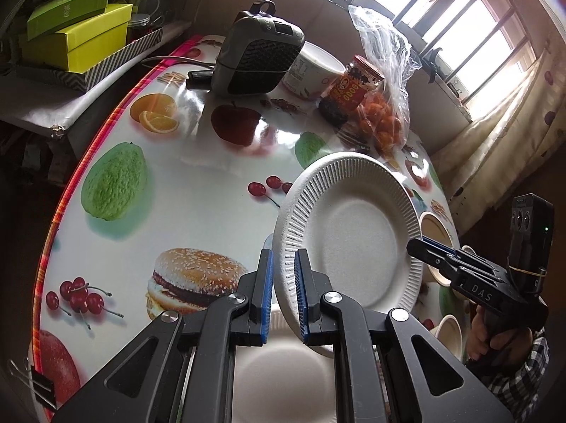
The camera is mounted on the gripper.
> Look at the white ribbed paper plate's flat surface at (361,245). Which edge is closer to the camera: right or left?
Left.
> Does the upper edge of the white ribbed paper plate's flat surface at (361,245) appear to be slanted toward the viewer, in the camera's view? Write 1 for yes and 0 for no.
0
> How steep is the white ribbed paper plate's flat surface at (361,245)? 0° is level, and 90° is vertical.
10 degrees.
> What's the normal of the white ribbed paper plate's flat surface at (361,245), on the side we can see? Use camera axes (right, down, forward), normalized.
x=0.43, y=-0.26, z=-0.86
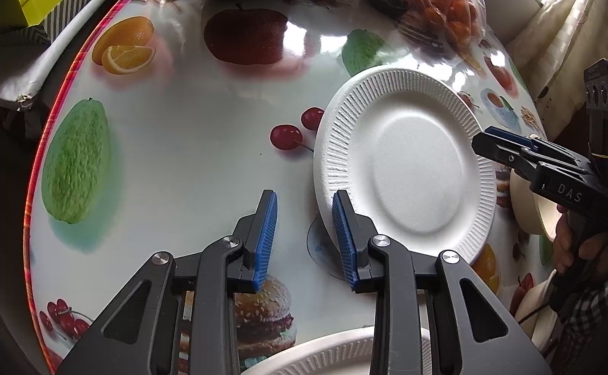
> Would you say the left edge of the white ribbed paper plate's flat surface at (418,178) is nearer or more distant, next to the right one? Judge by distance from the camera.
Nearer.
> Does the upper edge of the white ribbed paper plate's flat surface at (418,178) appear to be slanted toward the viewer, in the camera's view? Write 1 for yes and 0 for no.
0
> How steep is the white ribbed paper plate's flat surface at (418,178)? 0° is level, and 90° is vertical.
4 degrees.
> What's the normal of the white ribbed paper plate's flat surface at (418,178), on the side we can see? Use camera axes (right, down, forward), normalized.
x=0.23, y=-0.16, z=-0.96
